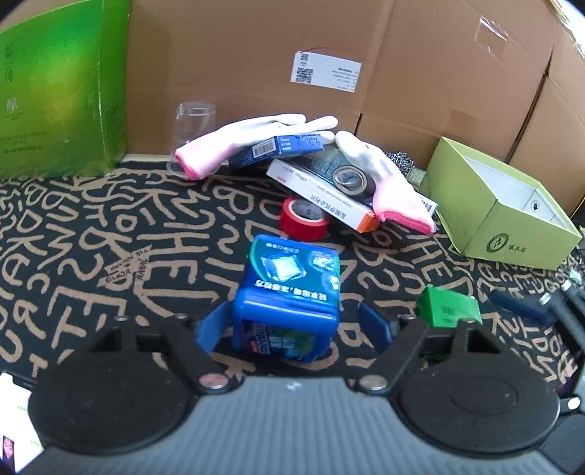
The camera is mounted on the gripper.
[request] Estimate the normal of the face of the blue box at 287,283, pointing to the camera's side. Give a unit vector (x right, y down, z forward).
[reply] x=0.18, y=-0.70, z=-0.69
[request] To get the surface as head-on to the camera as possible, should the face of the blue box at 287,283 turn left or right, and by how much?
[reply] Turn it 12° left
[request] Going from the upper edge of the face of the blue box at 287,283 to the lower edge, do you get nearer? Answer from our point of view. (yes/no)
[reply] Yes
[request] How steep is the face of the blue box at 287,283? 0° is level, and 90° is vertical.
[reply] 3°
